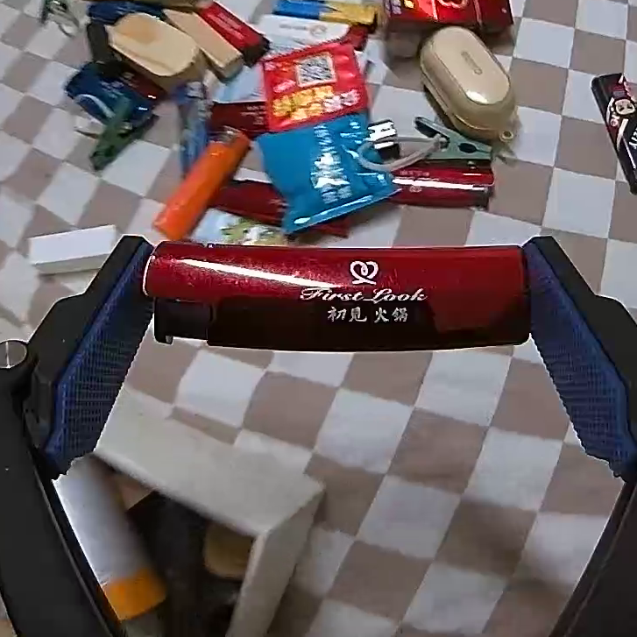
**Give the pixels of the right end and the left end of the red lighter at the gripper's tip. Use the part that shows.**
(528, 295) and (142, 291)

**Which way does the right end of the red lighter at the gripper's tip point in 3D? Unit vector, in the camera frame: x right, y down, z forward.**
[1.00, 0.01, 0.05]

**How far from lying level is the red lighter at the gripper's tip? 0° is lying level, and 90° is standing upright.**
12 degrees

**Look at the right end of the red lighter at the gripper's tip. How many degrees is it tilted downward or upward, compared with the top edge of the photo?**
down by 1 degree

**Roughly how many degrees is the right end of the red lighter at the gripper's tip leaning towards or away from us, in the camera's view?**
away by 5 degrees

